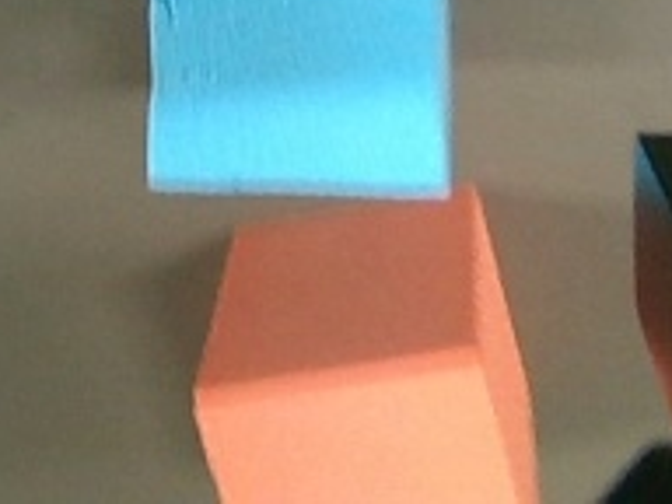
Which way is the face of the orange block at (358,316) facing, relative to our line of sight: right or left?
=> left
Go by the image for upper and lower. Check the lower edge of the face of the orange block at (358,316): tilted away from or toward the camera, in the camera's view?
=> toward
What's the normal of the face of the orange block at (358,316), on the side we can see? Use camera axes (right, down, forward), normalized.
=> x=-0.25, y=-0.80, z=-0.55
